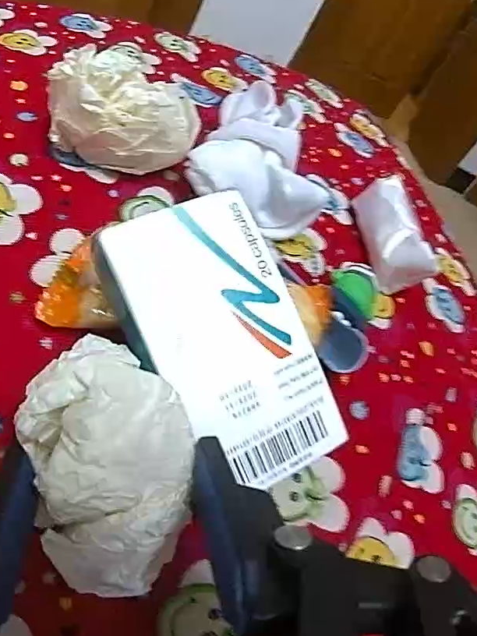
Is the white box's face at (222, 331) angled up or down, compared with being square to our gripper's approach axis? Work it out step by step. Normal (right, down, forward): x=0.46, y=-0.27, z=-0.84
Fingers: x=-0.24, y=-0.25, z=0.94
Result: Up.
